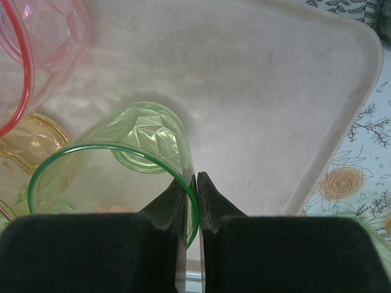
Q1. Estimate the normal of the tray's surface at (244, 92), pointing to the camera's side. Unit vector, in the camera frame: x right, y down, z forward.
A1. [0.01, 0.49, -0.87]

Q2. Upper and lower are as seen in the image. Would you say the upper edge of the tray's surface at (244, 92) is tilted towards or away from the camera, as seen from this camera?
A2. towards

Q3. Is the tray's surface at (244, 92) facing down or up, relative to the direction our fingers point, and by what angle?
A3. 21 degrees up

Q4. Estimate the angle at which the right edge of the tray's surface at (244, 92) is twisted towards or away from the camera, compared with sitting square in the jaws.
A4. 1 degree away

